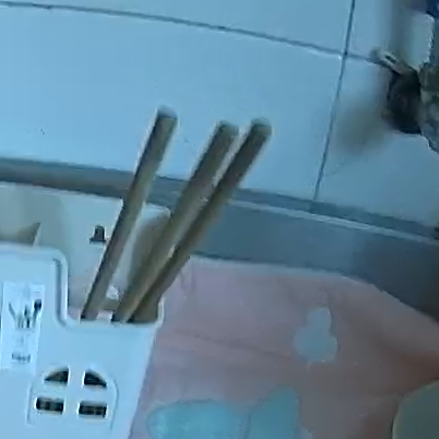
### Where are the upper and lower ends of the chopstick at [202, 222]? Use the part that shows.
[267, 121] and [134, 321]

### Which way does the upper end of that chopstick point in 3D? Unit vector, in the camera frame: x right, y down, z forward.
[0.42, -0.58, -0.70]

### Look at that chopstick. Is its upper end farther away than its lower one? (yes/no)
No

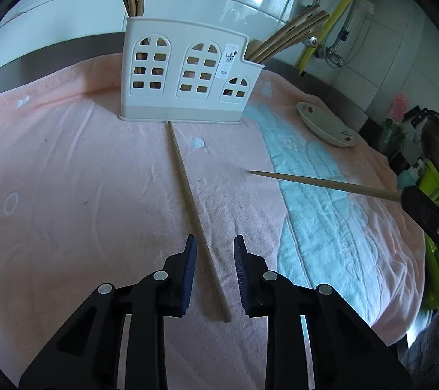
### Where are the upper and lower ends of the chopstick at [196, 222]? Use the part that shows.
[168, 120] and [230, 321]

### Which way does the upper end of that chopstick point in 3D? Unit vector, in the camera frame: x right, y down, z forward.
[-0.32, -0.80, 0.50]

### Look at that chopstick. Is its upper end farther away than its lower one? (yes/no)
Yes

